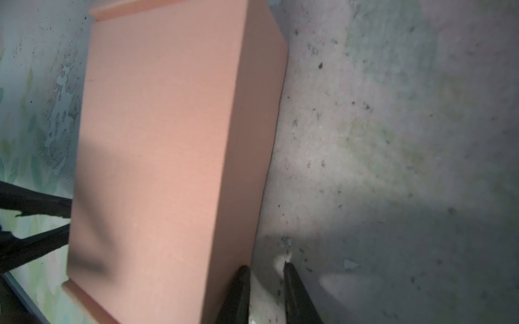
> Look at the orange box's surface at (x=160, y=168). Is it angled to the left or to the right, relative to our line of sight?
left
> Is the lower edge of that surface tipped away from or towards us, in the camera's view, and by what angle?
towards by 5°
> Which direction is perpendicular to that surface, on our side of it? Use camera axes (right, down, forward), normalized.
x=-0.41, y=-0.08, z=-0.91
